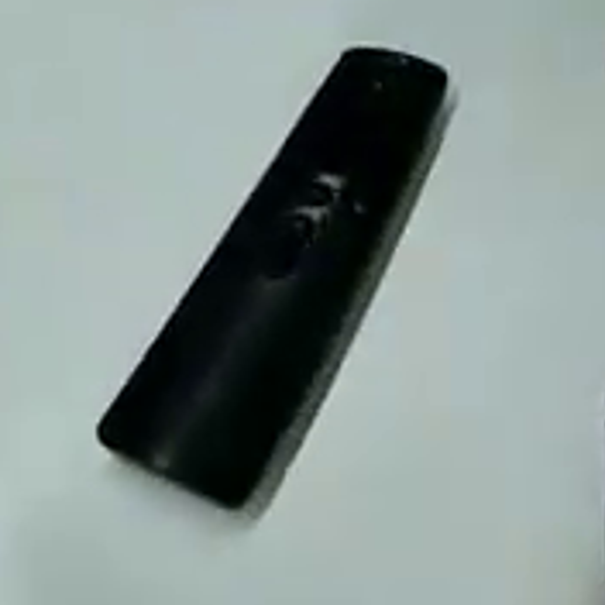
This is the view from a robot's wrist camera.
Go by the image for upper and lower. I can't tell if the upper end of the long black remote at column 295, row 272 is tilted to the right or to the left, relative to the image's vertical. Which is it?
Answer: Right
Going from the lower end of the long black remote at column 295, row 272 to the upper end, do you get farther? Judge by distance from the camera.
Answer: Yes
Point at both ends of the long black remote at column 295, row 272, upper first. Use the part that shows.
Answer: column 413, row 54 and column 167, row 483
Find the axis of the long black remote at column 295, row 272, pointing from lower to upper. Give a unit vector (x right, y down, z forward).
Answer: x=0.42, y=-0.78, z=0.46
